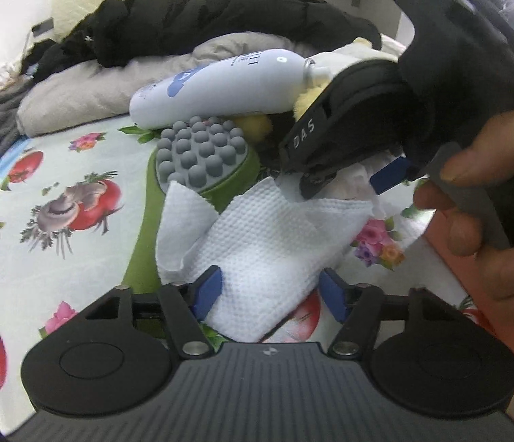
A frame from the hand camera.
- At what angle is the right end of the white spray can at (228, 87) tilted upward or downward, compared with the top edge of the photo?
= upward by 13°
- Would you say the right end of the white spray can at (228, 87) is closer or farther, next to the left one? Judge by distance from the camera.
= closer
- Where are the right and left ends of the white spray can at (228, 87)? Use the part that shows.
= (330, 71) and (130, 116)
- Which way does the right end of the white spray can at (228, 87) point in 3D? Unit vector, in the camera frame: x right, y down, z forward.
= (0.90, 0.05, -0.44)
